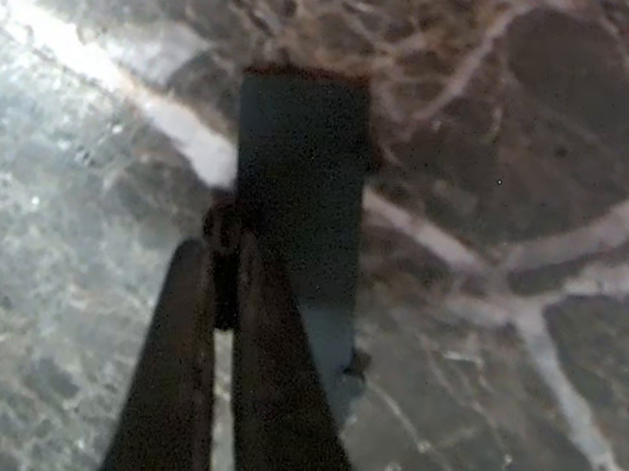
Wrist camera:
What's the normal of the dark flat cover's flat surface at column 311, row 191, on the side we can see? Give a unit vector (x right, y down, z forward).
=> x=0.04, y=0.62, z=-0.78
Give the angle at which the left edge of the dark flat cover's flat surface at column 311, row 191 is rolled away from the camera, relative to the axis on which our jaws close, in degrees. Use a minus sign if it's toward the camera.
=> 4
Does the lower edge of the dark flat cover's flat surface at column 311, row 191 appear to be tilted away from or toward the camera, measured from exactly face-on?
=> Away.
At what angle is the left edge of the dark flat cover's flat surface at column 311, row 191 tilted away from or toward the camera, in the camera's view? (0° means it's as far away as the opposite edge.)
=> 2 degrees toward.
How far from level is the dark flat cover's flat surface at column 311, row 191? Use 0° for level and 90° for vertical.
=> 3 degrees.
